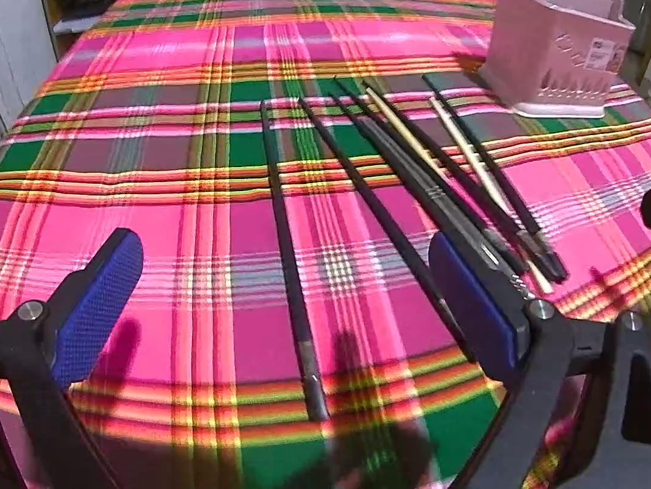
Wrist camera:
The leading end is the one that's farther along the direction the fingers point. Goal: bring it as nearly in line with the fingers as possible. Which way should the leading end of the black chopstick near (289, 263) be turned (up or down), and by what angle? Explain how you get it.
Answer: Ends: upper (262, 102); lower (319, 421)
Axis, lower to upper (right, down, forward): (-0.21, -0.82, 0.53)
Fingers: (-0.10, -0.55, 0.83)
Result: turn it 22 deg down
